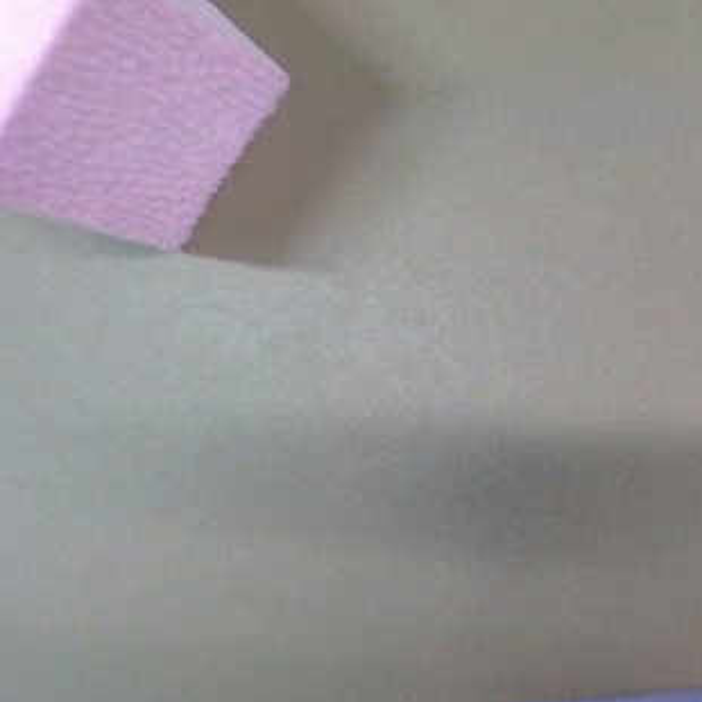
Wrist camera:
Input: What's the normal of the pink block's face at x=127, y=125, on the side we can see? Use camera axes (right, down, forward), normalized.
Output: x=0.64, y=0.63, z=-0.44
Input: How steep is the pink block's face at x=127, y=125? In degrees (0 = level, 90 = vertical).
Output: 88°
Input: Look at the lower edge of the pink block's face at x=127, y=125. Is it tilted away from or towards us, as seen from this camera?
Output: away from us
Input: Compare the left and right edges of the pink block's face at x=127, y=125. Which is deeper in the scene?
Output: the right edge
